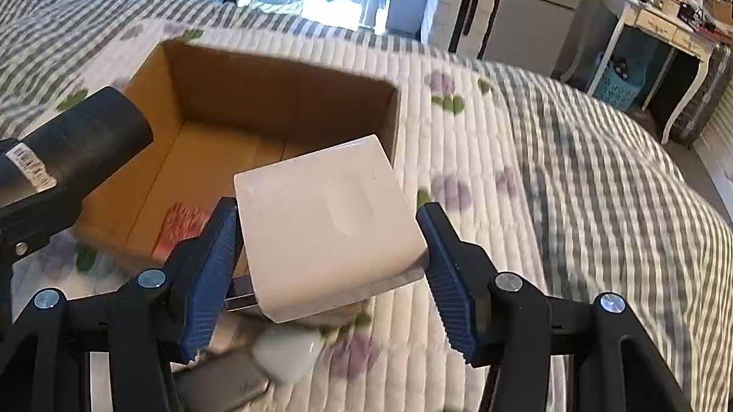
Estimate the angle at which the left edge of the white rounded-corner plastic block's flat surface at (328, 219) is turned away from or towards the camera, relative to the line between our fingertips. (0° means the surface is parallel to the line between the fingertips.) 5 deg away
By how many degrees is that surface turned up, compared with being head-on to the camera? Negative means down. 27
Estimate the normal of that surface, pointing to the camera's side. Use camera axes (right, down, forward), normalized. [0.00, -0.48, -0.87]
